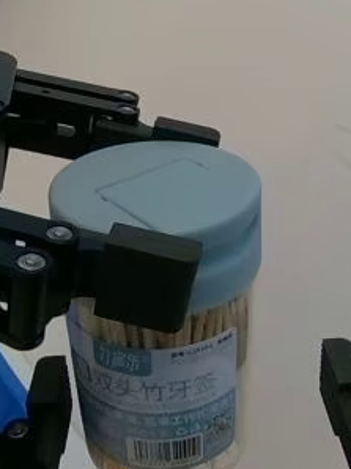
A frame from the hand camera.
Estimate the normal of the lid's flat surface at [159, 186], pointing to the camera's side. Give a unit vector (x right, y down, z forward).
x=0.02, y=-0.83, z=-0.56
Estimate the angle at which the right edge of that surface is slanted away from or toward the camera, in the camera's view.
1 deg away from the camera
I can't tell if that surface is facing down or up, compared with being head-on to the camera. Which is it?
Up
